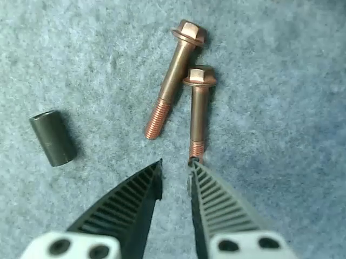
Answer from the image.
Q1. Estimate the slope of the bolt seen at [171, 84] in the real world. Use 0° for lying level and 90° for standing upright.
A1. 7 deg

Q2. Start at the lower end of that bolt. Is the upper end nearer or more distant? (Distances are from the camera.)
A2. nearer

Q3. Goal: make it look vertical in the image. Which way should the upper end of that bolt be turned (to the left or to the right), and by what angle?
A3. turn it 21 deg left

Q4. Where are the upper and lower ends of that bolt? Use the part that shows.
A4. [193, 23] and [150, 139]

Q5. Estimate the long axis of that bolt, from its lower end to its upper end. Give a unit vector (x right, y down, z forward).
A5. [0.34, -0.82, -0.47]

